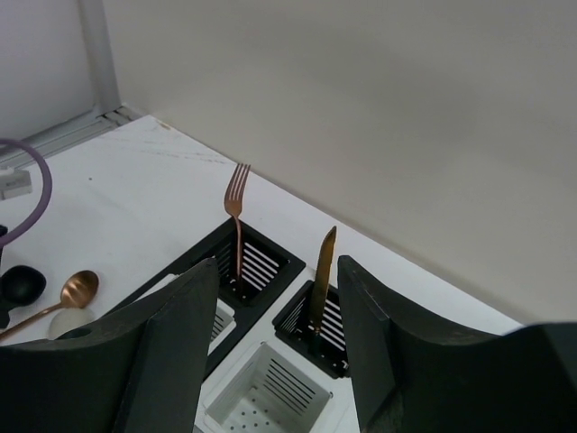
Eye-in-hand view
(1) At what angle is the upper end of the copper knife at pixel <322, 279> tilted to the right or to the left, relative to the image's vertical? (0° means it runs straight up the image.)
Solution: Right by 10°.
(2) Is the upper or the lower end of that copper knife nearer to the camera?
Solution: Upper.
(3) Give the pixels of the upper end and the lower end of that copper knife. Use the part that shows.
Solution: <331, 226> and <312, 335>
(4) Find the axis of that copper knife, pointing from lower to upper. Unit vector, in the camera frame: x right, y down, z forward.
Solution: x=0.15, y=-0.97, z=-0.17
